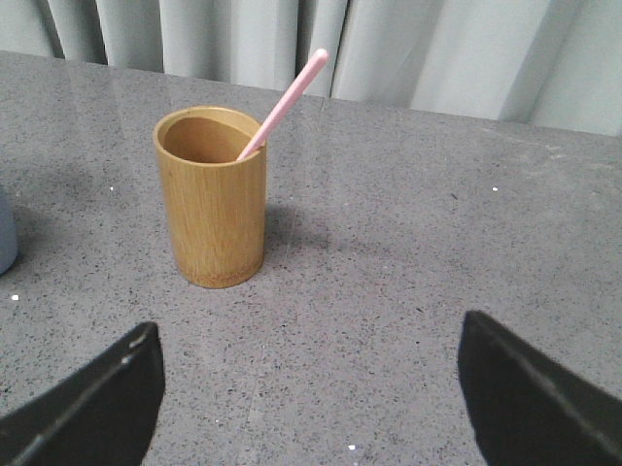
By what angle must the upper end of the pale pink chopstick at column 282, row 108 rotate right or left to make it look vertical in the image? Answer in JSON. {"turn": "left", "degrees": 38}
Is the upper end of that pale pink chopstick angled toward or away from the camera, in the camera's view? toward
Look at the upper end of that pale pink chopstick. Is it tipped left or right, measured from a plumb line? right
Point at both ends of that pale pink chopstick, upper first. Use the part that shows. column 326, row 51 and column 239, row 162
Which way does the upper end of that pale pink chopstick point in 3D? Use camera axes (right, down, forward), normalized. x=0.53, y=-0.43, z=-0.73
